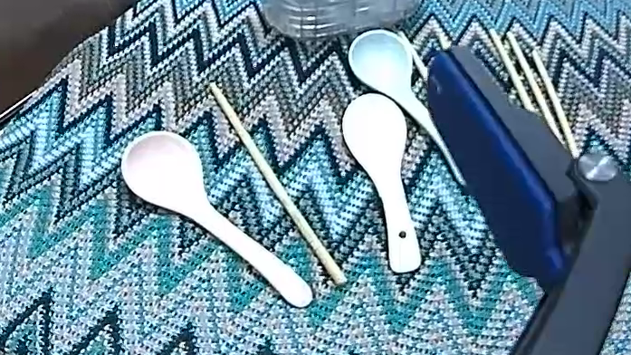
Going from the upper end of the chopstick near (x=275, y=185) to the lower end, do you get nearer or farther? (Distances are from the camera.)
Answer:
nearer
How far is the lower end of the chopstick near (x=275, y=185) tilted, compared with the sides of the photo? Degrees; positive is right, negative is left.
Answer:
33
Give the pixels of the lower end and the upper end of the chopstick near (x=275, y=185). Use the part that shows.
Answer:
(x=343, y=284) and (x=210, y=82)
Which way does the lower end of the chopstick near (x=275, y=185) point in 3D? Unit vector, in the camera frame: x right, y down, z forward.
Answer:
x=0.50, y=0.71, z=-0.50
